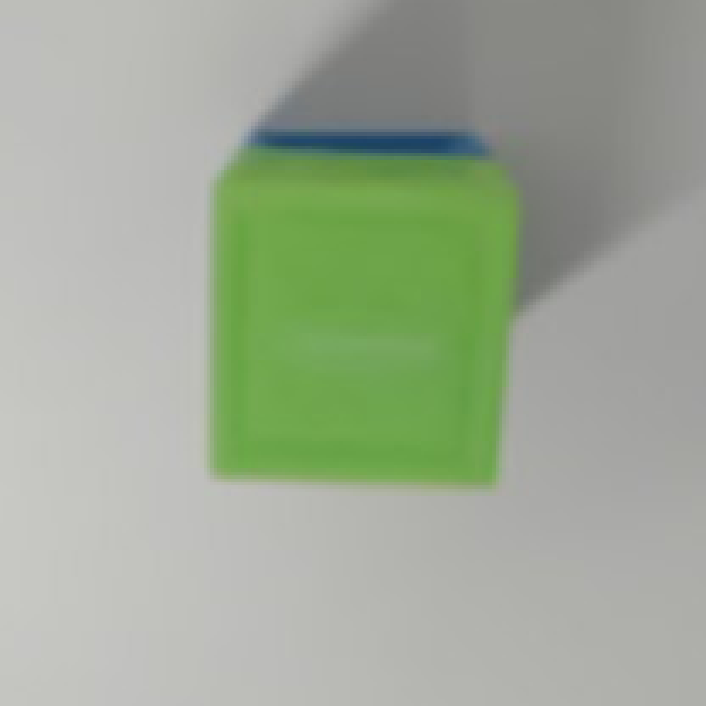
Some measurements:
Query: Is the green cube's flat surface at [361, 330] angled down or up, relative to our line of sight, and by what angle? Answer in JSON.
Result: {"direction": "down", "degrees": 10}
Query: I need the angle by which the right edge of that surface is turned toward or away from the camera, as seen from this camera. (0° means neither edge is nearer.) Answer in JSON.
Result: {"direction": "none", "degrees": 0}
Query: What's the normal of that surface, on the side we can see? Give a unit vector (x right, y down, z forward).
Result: x=-0.01, y=0.19, z=-0.98
